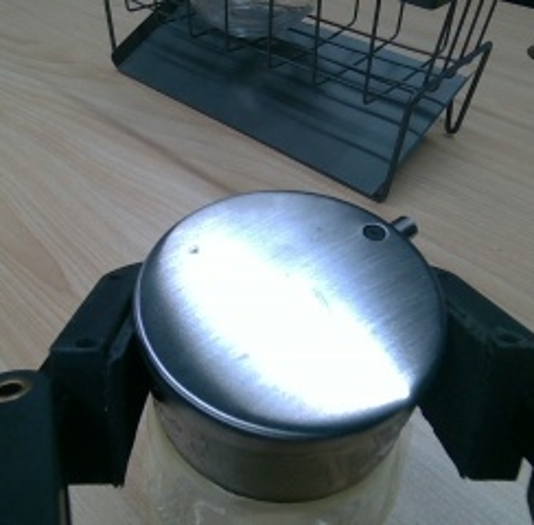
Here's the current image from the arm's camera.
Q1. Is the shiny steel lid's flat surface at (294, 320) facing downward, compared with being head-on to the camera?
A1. No.

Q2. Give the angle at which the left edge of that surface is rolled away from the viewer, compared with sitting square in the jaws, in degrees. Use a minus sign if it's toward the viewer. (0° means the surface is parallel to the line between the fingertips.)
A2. -1

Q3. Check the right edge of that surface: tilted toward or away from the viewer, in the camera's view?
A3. Away from the viewer.

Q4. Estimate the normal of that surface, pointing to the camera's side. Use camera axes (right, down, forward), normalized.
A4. [0.07, -0.65, -0.76]

